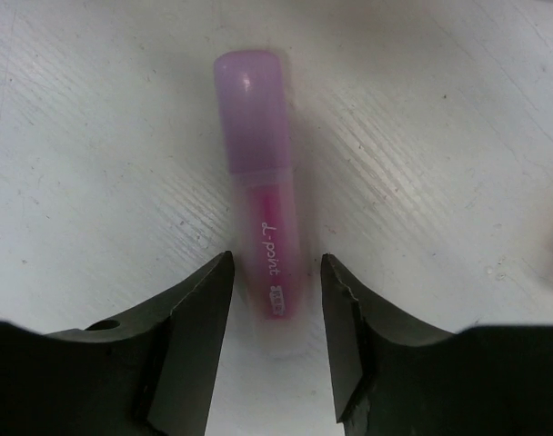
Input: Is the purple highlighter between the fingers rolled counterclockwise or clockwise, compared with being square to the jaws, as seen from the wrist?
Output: Counterclockwise.
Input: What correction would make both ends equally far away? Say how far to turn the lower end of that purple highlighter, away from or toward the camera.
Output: Turn it 17 deg toward the camera.
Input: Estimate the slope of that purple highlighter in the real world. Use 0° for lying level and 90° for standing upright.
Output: 6 deg.
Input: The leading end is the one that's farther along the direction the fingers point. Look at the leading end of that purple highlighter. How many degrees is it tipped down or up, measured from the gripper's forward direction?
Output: 58 deg up.
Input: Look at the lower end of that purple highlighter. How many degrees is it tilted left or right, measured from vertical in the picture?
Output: 8 deg right.
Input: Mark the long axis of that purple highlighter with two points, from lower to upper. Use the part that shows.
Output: column 285, row 347 and column 243, row 51
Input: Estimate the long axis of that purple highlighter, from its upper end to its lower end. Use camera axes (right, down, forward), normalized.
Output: [0.13, 0.95, 0.30]
